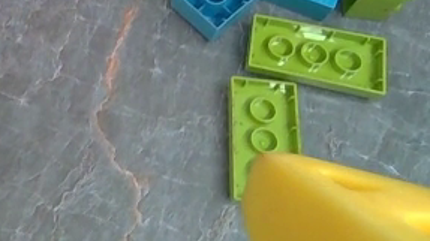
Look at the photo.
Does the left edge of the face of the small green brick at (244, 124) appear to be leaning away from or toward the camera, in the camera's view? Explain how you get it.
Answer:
Normal (right, down, forward): [0.22, -0.26, -0.94]
Result: Toward the camera
